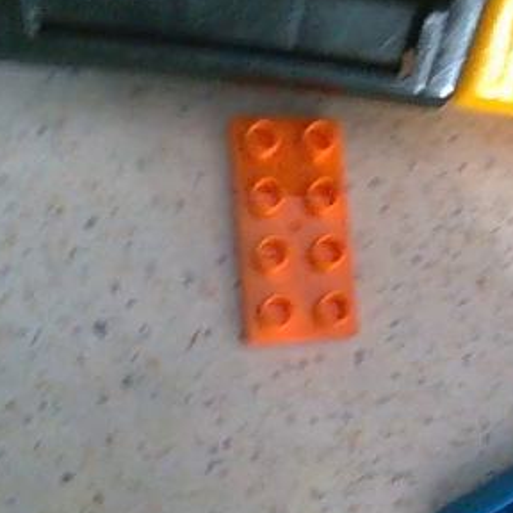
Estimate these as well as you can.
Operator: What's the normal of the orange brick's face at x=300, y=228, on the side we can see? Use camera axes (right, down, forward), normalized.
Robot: x=0.12, y=-0.17, z=-0.98
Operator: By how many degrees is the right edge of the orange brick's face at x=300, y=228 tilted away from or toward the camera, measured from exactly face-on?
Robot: 11 degrees away
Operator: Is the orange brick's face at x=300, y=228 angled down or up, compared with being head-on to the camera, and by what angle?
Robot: 12 degrees up
